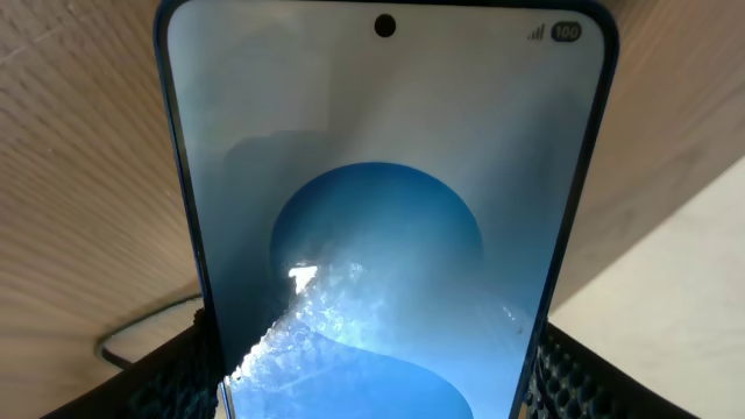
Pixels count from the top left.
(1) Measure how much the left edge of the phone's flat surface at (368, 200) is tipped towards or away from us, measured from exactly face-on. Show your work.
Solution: Normal (right, down, forward): [-0.04, 0.38, -0.92]
Result: Away by 3 degrees.
